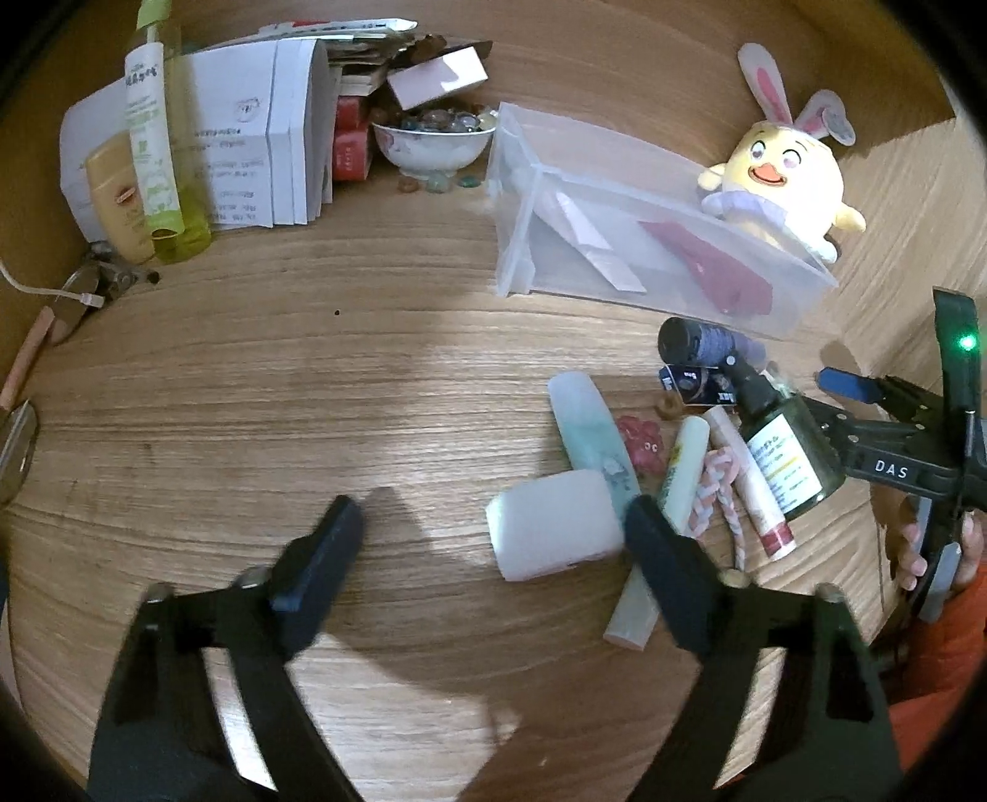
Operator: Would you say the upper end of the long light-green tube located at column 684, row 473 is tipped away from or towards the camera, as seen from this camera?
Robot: Away from the camera.
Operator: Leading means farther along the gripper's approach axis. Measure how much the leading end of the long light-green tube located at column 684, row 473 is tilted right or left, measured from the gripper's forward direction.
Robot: Right by 34°.
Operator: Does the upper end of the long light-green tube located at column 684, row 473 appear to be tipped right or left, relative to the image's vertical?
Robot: Right.
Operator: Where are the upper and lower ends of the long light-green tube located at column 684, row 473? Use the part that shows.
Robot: column 696, row 415 and column 668, row 531
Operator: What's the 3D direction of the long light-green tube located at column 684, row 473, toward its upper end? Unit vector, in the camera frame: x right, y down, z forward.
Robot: [0.50, -0.61, 0.61]
